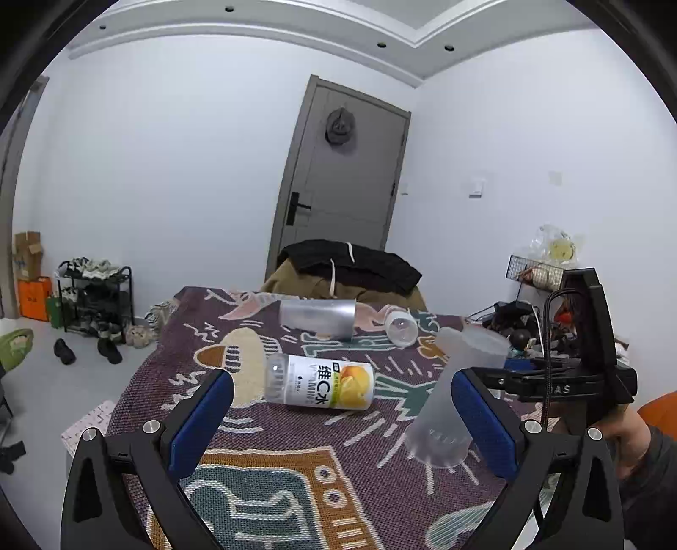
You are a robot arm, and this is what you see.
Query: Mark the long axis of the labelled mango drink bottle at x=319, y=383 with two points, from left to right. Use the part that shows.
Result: x=265, y=374 and x=373, y=389
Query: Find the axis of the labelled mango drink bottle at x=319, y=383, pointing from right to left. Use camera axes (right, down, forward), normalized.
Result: (-0.97, -0.19, -0.15)
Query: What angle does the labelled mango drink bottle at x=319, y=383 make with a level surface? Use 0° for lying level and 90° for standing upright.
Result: 1°.
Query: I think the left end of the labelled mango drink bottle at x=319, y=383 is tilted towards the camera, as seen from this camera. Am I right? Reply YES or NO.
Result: YES
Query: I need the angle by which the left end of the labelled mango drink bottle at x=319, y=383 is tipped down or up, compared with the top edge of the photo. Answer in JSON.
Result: {"direction": "up", "degrees": 8}
